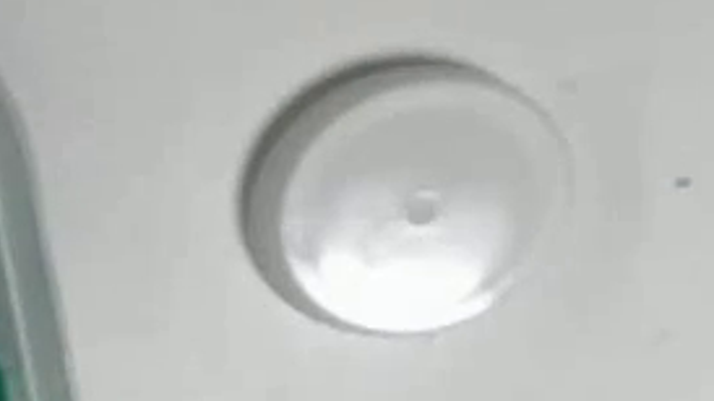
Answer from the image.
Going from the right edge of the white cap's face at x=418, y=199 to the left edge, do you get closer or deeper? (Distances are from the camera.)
closer
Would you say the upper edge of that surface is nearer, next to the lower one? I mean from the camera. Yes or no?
yes
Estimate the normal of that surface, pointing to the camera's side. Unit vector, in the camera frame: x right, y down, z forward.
[0.42, 0.15, -0.89]
